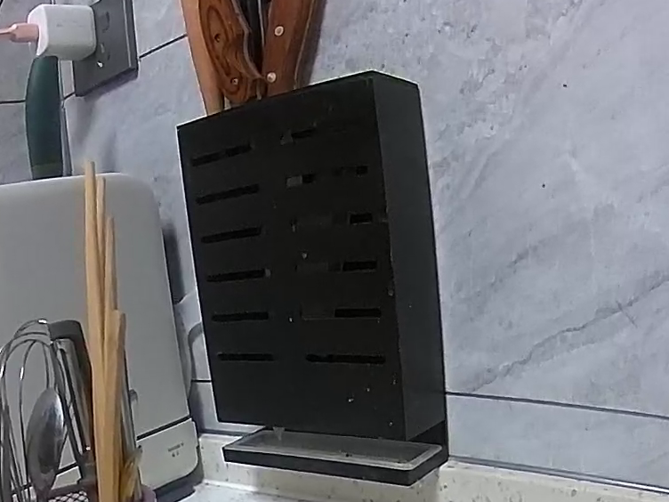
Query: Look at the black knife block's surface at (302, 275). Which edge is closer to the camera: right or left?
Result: The right edge
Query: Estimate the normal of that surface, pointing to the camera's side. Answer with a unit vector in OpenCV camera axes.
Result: (-0.57, 0.08, -0.82)
